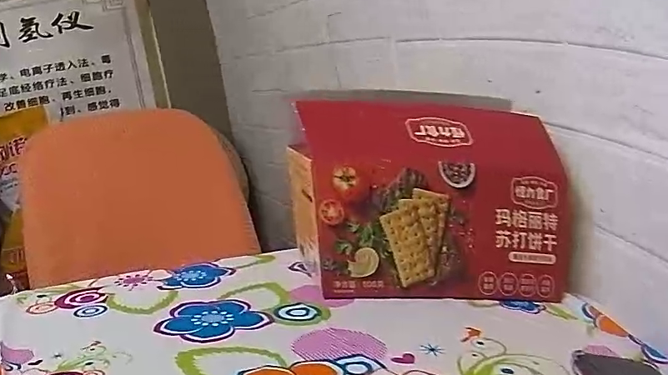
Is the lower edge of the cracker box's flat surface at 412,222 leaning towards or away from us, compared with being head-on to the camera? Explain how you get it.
Normal (right, down, forward): x=0.20, y=0.13, z=-0.97
Result: away

